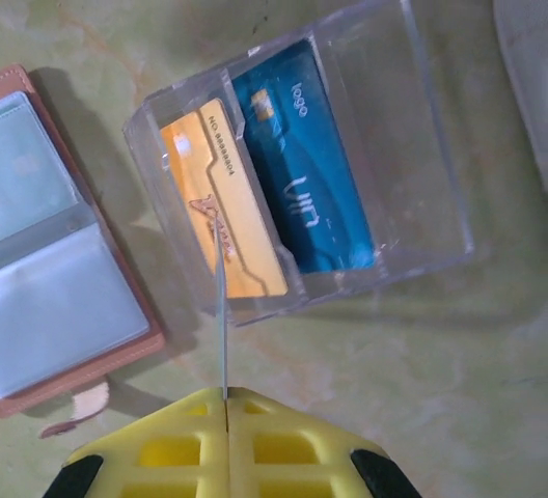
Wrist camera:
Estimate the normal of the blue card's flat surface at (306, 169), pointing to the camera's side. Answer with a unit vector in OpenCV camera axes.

(-0.51, 0.37, -0.78)

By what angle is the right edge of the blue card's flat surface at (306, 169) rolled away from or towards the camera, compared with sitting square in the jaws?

Towards the camera by 38 degrees.

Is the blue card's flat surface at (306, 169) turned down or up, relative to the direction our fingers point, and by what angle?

Down by 2 degrees.

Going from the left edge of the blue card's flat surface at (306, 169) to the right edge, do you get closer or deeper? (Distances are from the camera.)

Closer.

